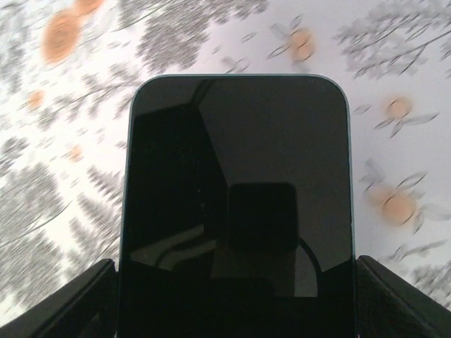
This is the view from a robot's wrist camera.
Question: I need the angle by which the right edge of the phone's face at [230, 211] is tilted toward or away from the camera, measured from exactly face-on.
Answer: 2 deg toward the camera

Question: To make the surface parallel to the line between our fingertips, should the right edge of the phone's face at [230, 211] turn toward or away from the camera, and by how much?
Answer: turn it 1 deg toward the camera

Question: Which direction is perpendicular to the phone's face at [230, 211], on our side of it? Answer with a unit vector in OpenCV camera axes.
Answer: x=-0.05, y=-0.14, z=-0.99

